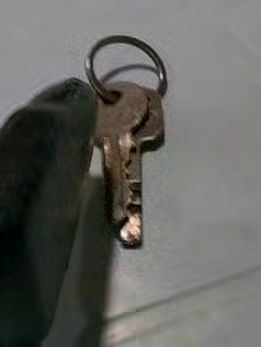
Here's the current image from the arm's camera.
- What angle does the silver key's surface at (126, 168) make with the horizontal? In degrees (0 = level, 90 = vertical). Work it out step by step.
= Normal (right, down, forward): [0.10, -0.52, -0.85]
Up: [-0.01, -0.60, -0.80]
Result: 8°
